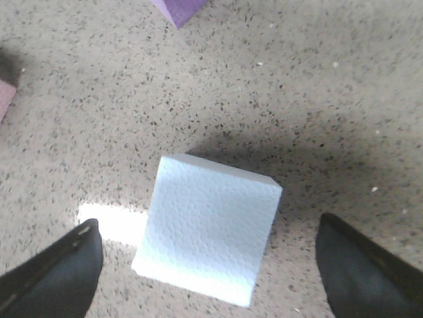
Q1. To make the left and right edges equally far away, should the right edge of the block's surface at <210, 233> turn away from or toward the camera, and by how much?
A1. Turn it 3° away from the camera

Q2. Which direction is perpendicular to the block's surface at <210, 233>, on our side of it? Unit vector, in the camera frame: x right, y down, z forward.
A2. [-0.05, 0.00, -1.00]

